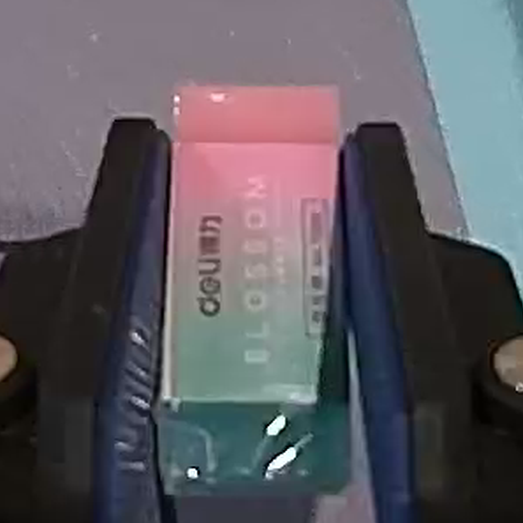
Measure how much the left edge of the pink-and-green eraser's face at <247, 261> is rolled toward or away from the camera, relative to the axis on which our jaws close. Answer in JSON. {"direction": "away", "degrees": 3}
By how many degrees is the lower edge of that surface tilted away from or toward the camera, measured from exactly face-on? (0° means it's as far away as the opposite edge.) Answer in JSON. {"direction": "toward", "degrees": 23}
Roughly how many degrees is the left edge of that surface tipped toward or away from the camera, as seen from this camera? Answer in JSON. {"direction": "away", "degrees": 4}
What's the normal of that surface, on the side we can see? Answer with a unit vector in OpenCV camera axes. [-0.05, -0.39, -0.92]
